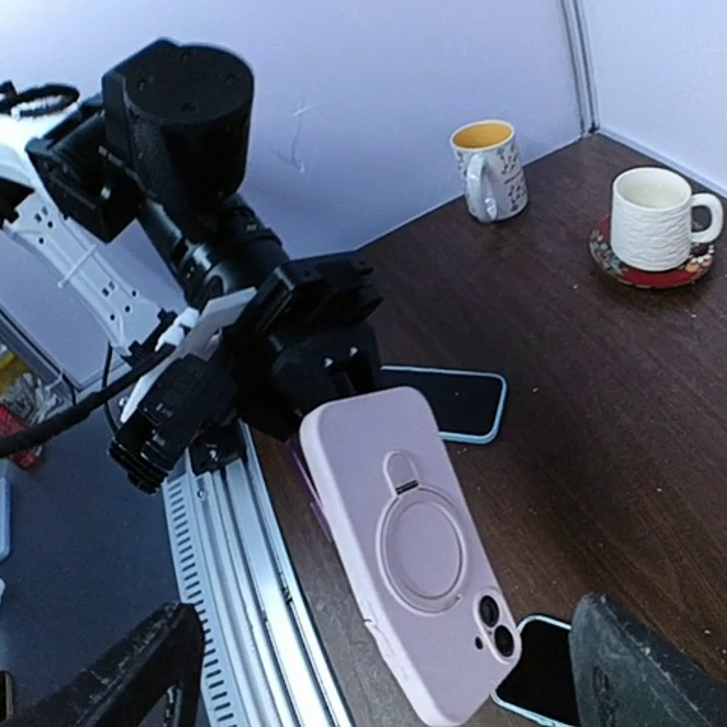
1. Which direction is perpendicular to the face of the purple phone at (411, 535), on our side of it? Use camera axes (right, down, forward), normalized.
[0.62, -0.41, -0.67]
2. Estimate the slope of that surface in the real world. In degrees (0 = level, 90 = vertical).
58°.
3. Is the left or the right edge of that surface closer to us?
The left edge.
